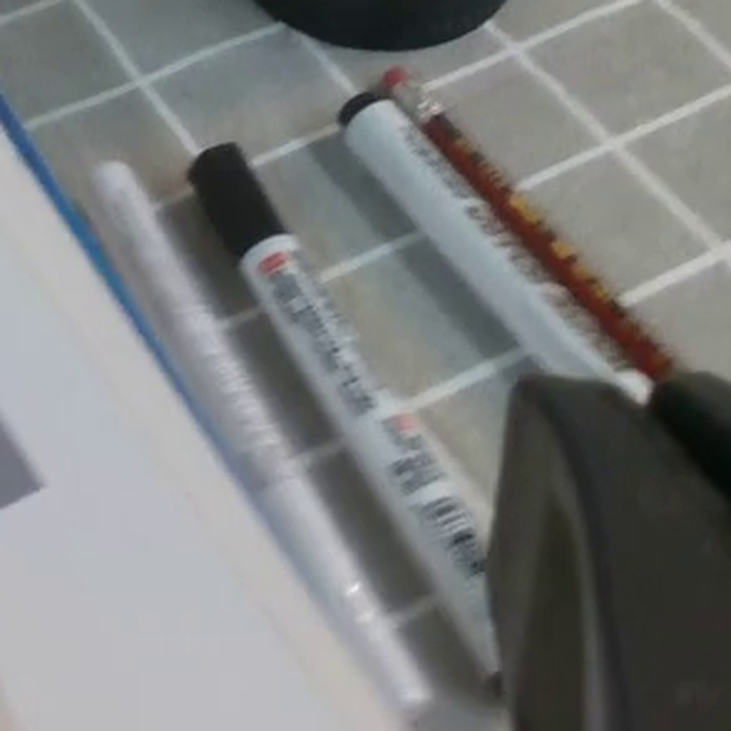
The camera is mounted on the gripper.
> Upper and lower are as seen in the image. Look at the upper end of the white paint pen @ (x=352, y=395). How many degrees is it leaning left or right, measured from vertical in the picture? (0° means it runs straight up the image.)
32 deg left.
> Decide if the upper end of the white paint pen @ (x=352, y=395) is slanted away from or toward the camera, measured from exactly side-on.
Away from the camera.
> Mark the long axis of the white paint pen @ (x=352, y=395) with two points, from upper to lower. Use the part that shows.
(x=203, y=152) and (x=517, y=663)
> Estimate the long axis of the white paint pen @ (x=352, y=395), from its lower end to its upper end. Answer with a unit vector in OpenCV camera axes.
[-0.48, -0.79, 0.38]
